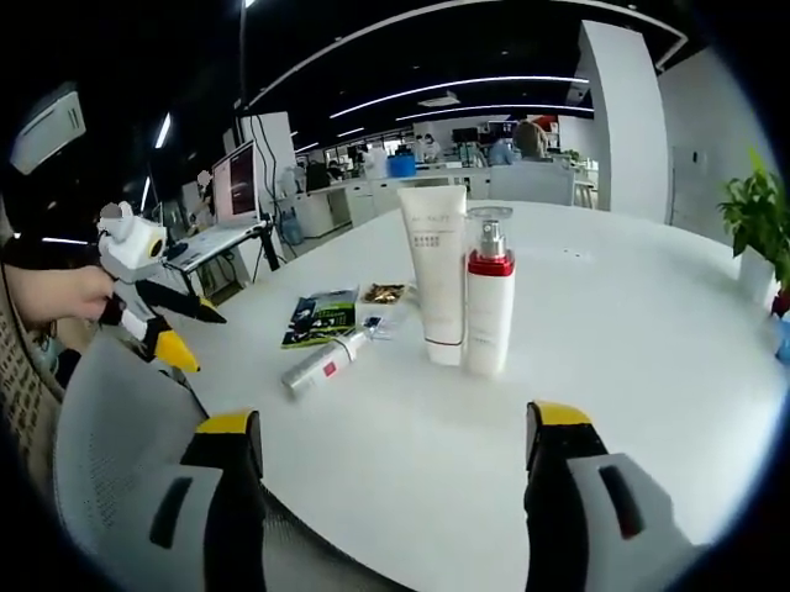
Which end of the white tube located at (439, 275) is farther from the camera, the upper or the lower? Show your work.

Ends: lower (446, 365); upper (429, 185)
Axis, upper to lower (right, down, forward): [0.15, 0.89, 0.43]
Result: lower

